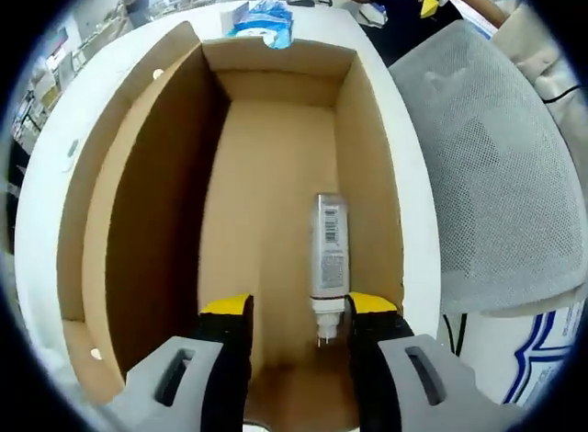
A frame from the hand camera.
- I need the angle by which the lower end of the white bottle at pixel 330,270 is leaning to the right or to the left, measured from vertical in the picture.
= 2° left.
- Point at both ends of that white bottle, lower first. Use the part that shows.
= 325,345 and 331,194
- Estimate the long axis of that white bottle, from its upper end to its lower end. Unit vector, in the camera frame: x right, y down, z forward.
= [-0.05, 0.97, -0.23]
